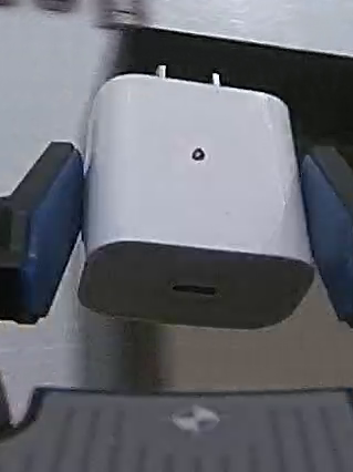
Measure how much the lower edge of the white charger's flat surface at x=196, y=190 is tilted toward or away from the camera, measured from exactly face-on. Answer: toward by 38°
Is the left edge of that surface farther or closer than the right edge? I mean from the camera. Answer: closer
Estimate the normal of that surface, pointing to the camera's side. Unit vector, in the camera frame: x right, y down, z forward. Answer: (0.14, -0.57, -0.81)
